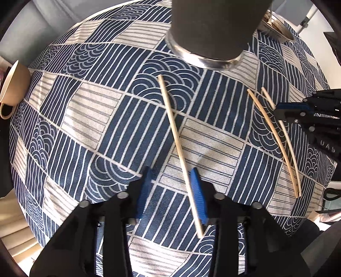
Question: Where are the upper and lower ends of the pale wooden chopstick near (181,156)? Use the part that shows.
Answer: (159,74) and (200,238)

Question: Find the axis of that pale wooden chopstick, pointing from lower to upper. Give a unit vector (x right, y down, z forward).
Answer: x=-0.24, y=-0.96, z=0.11

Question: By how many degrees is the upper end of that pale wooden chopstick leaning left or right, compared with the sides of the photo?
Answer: left by 14 degrees

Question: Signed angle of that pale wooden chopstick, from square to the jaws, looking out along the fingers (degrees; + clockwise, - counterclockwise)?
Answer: -15

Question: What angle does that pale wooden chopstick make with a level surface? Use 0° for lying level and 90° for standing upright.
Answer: 0 degrees

